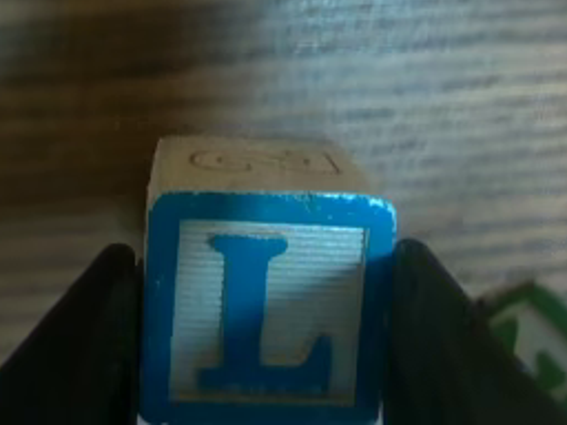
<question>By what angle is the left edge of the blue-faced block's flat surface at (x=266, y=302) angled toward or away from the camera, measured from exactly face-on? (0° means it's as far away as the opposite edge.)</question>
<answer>4° toward the camera</answer>
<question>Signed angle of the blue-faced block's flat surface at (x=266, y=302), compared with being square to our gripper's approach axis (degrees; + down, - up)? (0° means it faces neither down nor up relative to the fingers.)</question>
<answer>-20</answer>
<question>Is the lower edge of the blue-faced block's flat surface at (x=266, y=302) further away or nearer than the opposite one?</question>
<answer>further away</answer>
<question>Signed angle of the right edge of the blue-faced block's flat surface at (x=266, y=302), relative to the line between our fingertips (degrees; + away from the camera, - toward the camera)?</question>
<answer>2</answer>
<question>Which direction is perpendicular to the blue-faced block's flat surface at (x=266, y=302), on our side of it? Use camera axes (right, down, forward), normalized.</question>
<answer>(0.08, 0.34, -0.94)</answer>
